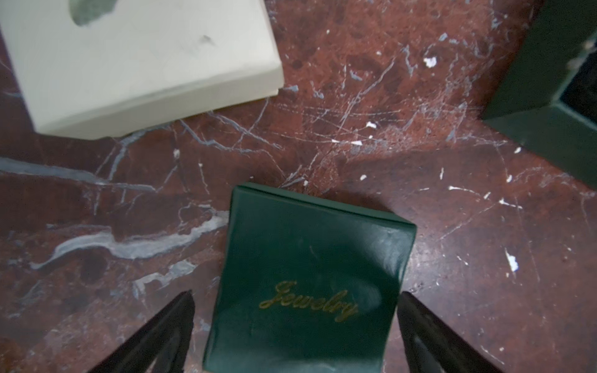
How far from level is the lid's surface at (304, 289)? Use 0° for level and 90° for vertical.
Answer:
1°
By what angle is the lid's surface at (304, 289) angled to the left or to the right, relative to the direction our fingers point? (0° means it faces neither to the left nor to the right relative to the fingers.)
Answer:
1° right
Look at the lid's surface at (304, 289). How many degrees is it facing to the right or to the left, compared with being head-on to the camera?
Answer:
4° right
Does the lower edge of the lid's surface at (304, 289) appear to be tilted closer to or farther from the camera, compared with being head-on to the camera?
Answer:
farther
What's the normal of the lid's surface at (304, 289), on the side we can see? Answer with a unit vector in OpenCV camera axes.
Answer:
[0.03, 0.08, -1.00]
